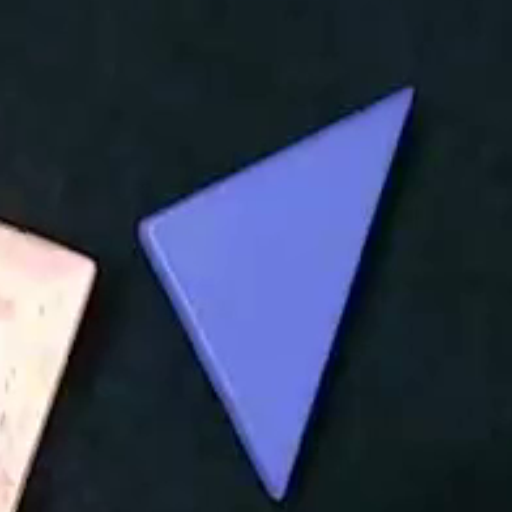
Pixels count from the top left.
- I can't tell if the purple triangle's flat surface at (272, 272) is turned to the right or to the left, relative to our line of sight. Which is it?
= To the right.
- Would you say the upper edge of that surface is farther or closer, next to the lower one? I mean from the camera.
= Farther.
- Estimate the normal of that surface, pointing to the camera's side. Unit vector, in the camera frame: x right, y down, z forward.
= (0.18, -0.17, -0.97)
